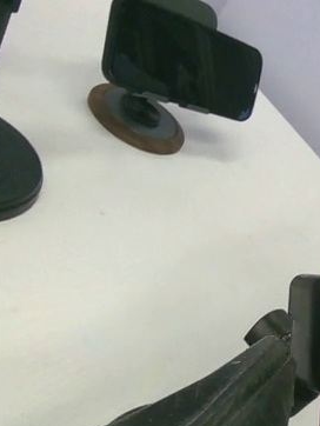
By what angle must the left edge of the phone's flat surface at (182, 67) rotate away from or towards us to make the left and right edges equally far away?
turn it away from us by 28 degrees
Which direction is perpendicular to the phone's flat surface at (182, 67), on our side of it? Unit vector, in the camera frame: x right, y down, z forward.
x=0.43, y=0.27, z=-0.86
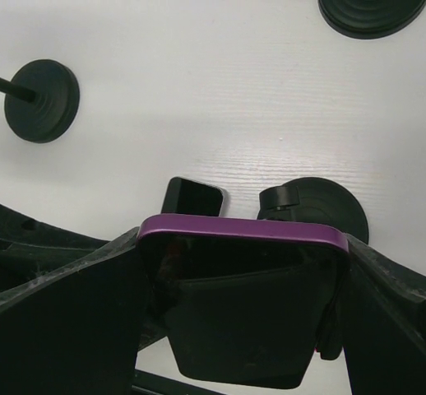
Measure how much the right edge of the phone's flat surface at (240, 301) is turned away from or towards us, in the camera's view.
towards by 8 degrees
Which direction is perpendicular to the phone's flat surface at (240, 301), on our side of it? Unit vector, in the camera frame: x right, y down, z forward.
x=-0.15, y=0.59, z=-0.79
